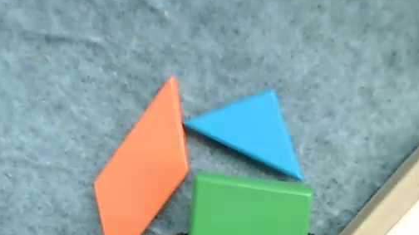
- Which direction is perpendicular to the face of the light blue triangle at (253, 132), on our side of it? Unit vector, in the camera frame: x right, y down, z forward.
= (-0.11, -0.01, -0.99)
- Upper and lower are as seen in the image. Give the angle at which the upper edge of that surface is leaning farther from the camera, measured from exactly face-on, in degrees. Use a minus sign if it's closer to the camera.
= -2
